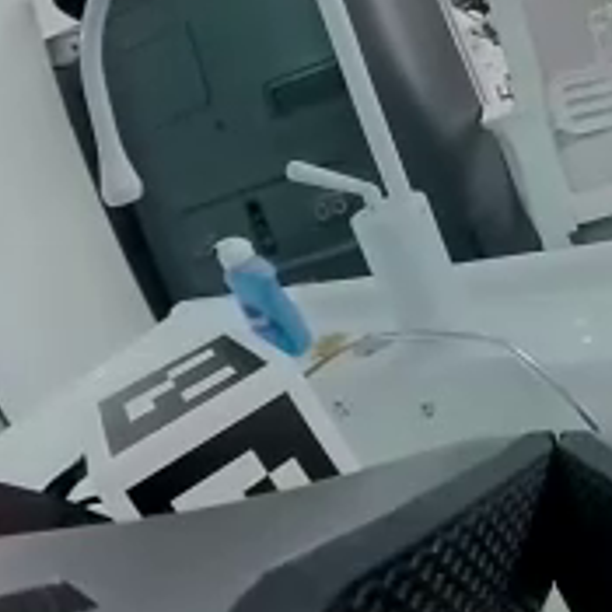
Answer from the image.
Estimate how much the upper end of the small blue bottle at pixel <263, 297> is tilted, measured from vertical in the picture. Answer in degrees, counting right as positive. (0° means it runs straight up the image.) -33
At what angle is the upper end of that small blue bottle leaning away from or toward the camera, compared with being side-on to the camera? toward the camera by 8°
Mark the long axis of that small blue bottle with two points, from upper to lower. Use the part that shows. <225, 237> and <302, 355>
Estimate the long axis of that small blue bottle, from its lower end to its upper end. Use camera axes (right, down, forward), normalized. [-0.54, -0.82, -0.19]
